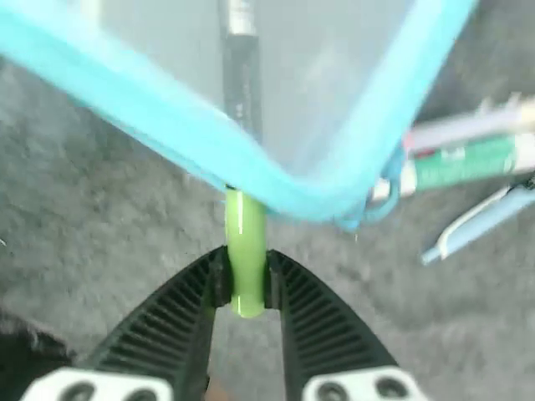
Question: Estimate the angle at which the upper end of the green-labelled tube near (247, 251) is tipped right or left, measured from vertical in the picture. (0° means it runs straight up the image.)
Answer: left by 2°

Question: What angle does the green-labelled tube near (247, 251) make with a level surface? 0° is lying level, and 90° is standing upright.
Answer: 3°

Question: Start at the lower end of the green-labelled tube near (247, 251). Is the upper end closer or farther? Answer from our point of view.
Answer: closer

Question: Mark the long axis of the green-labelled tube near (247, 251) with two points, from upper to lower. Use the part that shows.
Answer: (244, 188) and (249, 317)

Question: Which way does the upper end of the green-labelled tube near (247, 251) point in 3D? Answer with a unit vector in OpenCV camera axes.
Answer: [-0.02, -0.94, -0.35]

